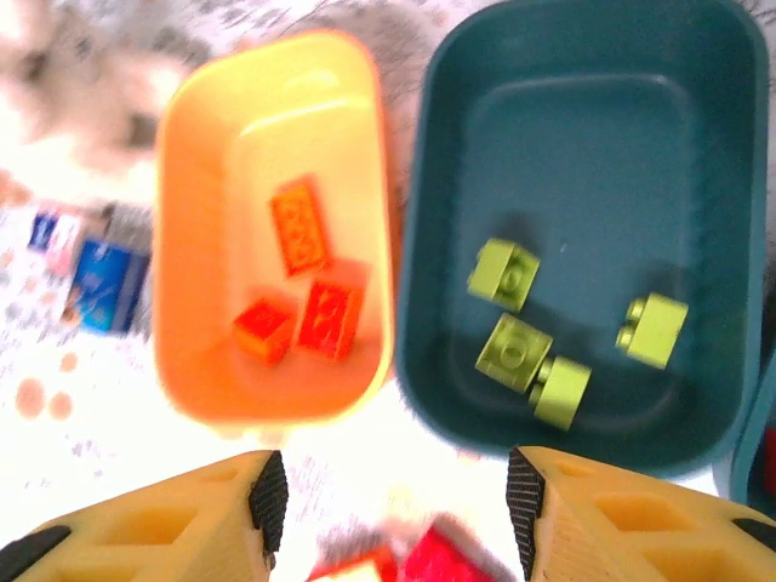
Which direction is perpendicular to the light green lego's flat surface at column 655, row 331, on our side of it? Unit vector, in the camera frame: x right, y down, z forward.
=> [-0.34, -0.13, -0.93]
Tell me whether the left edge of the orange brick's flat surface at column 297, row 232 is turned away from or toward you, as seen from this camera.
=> Away from me.
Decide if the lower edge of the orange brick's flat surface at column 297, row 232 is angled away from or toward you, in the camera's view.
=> Toward me.
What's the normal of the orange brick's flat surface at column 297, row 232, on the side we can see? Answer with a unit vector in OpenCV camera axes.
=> [-0.26, -0.11, -0.96]
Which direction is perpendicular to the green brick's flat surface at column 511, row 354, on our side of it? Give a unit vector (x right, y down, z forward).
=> [-0.35, -0.14, -0.92]
